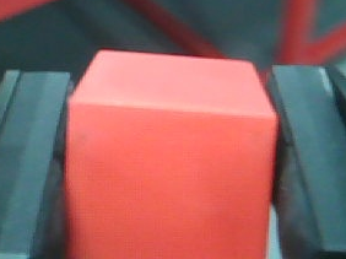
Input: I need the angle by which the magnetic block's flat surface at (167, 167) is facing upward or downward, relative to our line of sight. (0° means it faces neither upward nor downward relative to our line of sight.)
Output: 23 degrees downward.
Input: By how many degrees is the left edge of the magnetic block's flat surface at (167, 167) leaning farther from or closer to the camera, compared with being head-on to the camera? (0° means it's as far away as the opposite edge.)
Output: 4 degrees farther from the camera.
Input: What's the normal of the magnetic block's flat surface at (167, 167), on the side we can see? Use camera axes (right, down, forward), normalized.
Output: x=-0.05, y=0.34, z=-0.94
